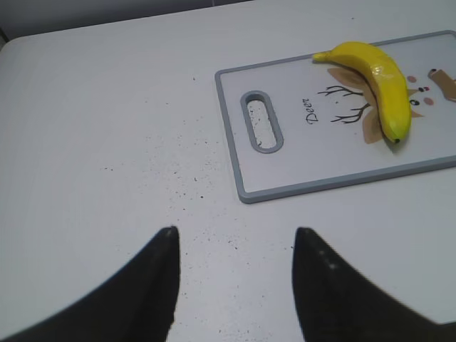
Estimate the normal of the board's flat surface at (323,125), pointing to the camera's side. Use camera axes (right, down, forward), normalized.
x=-0.11, y=-0.59, z=-0.80
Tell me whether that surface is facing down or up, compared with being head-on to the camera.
Up.
